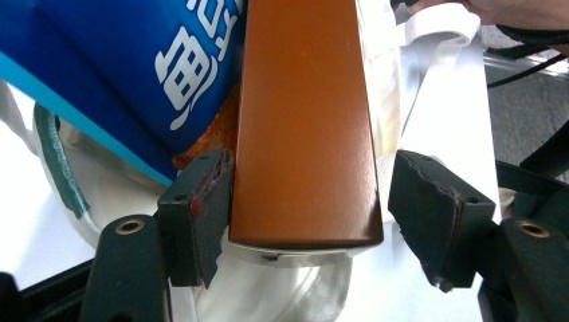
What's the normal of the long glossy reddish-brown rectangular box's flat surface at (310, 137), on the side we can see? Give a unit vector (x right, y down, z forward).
[-0.01, -0.38, -0.93]
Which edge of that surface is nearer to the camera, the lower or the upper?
The lower edge.
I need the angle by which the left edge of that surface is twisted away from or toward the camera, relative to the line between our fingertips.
0 deg.
